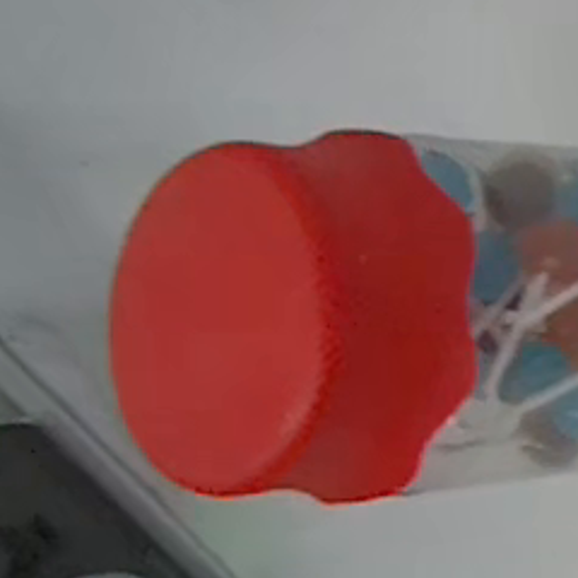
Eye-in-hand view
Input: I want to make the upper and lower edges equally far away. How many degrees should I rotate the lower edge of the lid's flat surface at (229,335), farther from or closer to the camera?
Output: Turn it closer to the camera by 2°.
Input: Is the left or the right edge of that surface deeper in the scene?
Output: Left.
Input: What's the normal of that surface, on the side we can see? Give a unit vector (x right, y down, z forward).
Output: [-0.79, 0.00, -0.61]
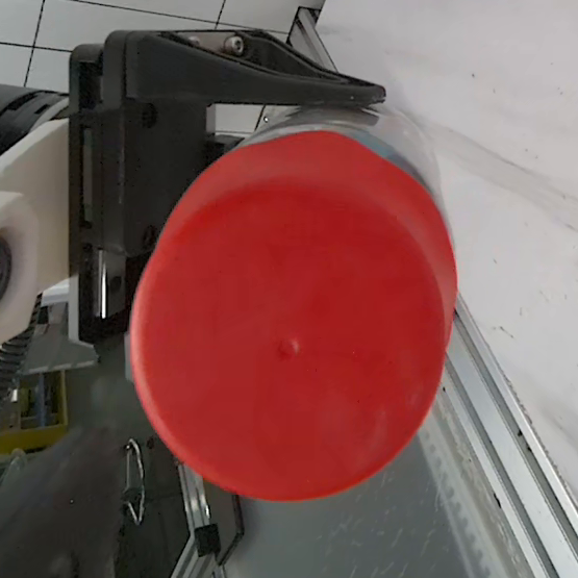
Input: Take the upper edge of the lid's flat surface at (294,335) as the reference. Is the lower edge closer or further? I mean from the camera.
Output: Further.
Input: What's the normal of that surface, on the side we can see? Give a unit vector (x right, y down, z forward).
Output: [-0.14, 0.30, -0.94]
